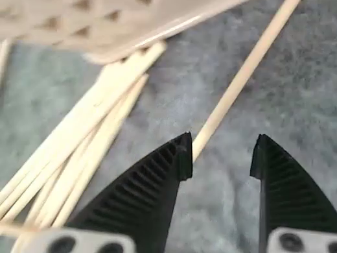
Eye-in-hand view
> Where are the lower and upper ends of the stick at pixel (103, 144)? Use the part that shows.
(56, 227) and (143, 73)
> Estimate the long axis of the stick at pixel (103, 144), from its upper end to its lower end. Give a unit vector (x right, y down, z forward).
x=-0.48, y=0.80, z=0.35
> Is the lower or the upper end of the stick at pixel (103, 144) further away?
Lower
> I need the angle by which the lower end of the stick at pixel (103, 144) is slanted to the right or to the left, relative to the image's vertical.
30° left
